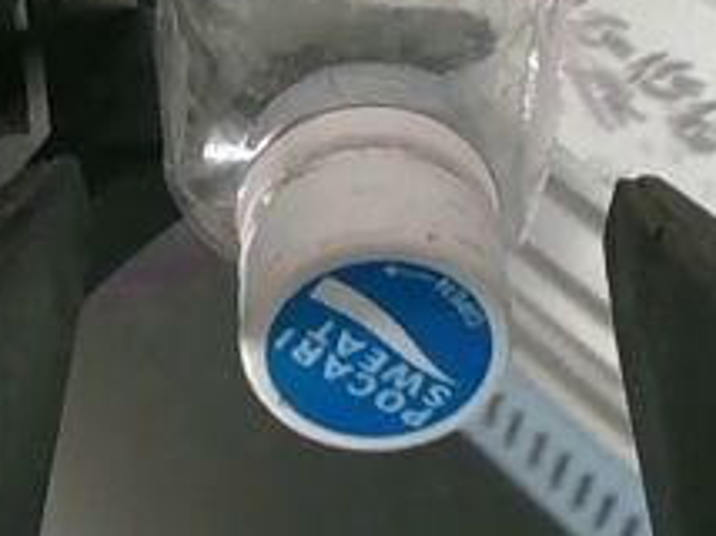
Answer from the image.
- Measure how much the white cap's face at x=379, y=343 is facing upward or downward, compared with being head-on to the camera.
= Downward by 39 deg
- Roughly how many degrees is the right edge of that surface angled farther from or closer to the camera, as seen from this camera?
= Farther from the camera by 3 deg
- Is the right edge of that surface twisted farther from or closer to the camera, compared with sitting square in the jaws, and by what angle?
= Farther from the camera by 2 deg
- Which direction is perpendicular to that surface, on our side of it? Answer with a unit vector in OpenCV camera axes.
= (0.03, 0.59, -0.81)
